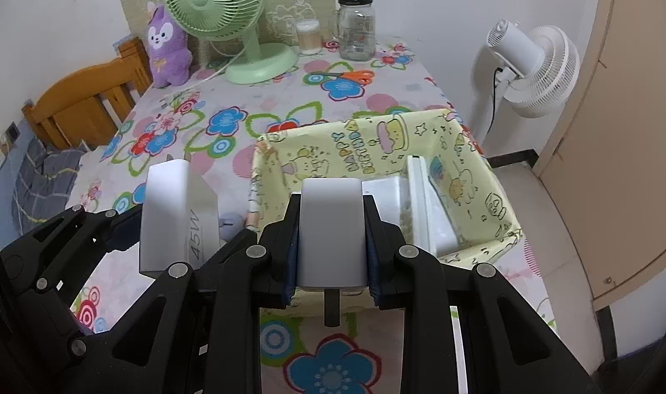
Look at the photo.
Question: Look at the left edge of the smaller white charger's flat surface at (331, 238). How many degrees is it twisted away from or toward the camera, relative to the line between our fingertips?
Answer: 2° away

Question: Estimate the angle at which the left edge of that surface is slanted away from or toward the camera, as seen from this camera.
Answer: 2° away

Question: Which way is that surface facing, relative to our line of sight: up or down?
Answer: up

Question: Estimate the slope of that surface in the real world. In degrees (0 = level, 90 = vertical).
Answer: 8°

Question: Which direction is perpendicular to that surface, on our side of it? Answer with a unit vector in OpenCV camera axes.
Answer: [-0.02, -0.43, -0.90]

